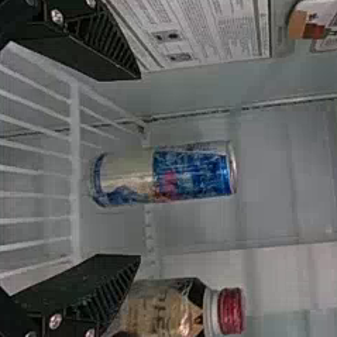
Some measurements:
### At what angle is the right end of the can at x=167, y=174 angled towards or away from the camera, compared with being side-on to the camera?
Towards by 20°.

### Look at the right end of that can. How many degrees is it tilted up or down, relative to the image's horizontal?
Up by 6°.

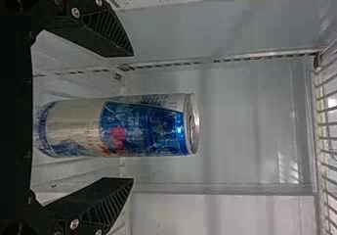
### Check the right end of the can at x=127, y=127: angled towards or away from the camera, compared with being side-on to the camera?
Towards.

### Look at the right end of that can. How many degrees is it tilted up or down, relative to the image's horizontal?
Up by 1°.

